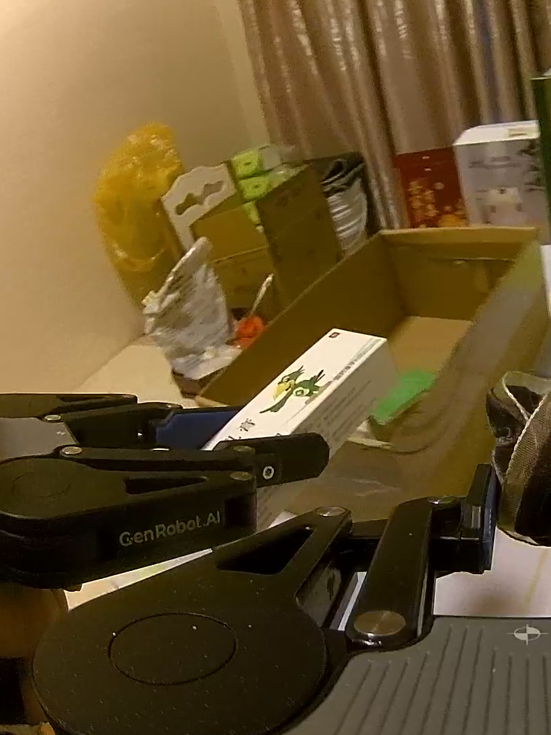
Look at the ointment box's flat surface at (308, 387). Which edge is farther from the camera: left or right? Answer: The left edge.
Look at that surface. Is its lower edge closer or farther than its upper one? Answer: Closer.
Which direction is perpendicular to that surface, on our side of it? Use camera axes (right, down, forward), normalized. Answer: (-0.37, -0.77, -0.52)
